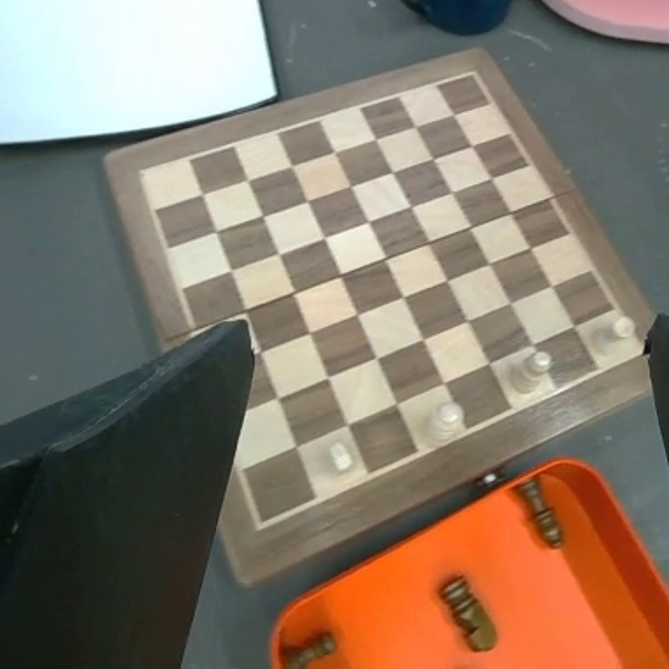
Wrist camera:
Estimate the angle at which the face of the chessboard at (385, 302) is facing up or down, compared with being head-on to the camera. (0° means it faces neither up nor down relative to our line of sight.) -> 23 deg up
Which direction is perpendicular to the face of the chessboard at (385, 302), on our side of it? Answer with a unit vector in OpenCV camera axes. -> [-0.03, -0.34, -0.94]
